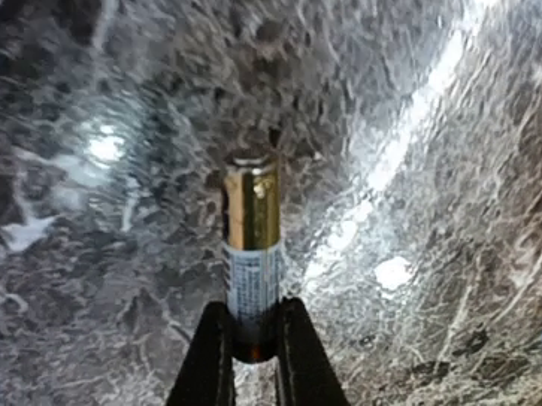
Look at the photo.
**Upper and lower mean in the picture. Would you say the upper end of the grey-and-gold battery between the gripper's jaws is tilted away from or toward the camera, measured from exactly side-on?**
toward

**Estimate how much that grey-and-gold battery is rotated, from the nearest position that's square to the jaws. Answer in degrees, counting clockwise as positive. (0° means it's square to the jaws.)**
0

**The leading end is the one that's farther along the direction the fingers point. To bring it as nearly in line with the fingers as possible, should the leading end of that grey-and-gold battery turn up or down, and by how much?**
turn it 73 degrees down

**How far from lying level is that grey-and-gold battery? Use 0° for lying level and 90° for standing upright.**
2 degrees

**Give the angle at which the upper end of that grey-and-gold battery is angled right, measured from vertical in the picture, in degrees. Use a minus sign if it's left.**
-1

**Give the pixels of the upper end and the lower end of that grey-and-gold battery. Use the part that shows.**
(252, 151) and (254, 361)

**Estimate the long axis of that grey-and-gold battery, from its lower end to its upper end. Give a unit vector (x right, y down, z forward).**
(0.00, -0.91, -0.41)

